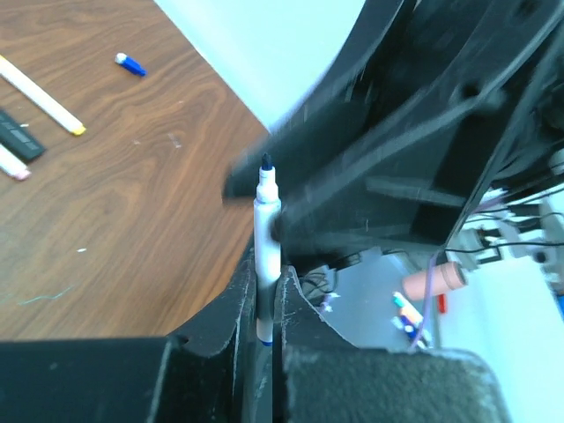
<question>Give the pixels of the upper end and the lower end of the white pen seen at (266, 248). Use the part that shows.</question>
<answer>(265, 154) and (266, 345)</answer>
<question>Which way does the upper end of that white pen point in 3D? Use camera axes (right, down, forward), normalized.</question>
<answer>[0.02, -0.90, -0.43]</answer>
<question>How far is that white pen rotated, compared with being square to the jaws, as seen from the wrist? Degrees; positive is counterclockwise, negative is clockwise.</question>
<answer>-1</answer>
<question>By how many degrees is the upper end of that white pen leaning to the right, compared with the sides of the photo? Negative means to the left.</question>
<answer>0</answer>
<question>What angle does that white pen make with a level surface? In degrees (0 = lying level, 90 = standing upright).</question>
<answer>39°.</answer>
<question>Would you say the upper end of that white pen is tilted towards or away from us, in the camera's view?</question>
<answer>Towards us.</answer>
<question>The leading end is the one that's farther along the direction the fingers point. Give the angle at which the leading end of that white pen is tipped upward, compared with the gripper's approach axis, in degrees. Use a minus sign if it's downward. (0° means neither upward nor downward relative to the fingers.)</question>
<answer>68</answer>
